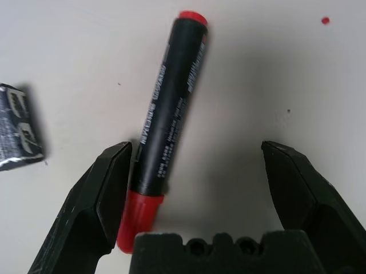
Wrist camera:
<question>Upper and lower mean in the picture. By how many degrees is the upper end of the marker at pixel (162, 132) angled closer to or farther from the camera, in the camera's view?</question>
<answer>0°</answer>
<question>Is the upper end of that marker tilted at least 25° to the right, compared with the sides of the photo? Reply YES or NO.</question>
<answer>NO</answer>
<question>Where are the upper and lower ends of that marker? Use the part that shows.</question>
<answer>(195, 12) and (129, 253)</answer>
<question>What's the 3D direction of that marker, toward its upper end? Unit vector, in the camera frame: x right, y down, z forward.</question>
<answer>[0.26, -0.96, 0.01]</answer>
